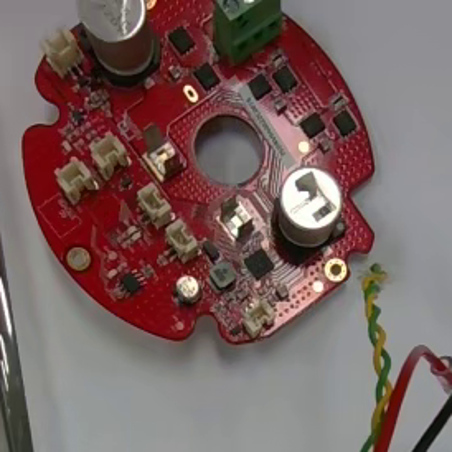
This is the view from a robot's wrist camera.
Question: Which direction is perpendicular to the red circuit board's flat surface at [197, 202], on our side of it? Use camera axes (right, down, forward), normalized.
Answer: (-0.01, -0.34, -0.94)

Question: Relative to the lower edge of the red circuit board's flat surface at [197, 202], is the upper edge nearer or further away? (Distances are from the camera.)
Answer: further away

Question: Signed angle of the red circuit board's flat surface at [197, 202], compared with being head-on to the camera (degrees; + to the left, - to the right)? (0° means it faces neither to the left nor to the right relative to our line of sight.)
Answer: 3

